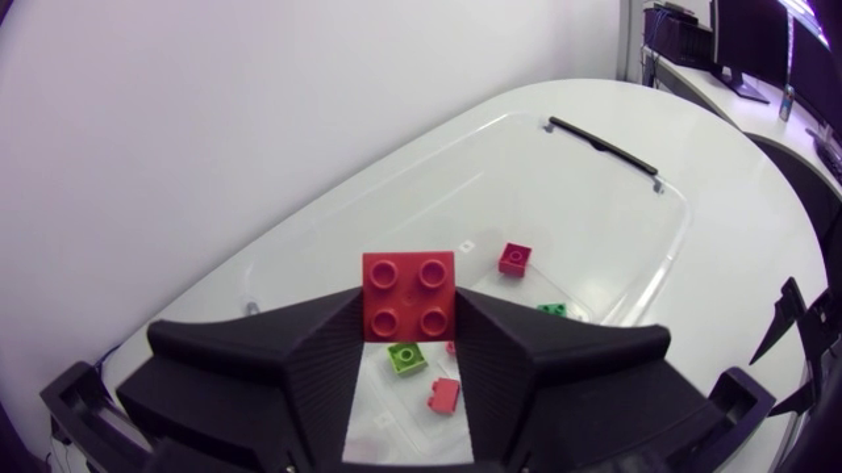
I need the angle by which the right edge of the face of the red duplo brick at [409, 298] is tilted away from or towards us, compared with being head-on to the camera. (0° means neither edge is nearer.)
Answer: 2 deg towards.
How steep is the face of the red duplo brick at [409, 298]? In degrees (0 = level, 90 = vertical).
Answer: 34 deg.
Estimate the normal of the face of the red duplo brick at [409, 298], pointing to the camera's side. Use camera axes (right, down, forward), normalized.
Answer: x=0.01, y=-0.13, z=-0.99
